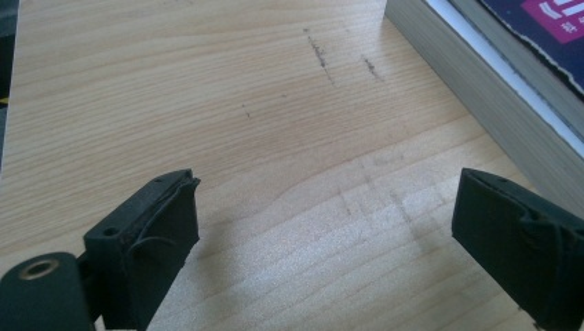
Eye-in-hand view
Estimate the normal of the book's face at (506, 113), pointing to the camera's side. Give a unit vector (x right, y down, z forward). (-0.93, 0.33, -0.17)
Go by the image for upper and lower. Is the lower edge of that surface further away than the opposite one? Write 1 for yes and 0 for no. 1
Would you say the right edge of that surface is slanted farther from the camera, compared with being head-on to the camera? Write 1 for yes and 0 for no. 0
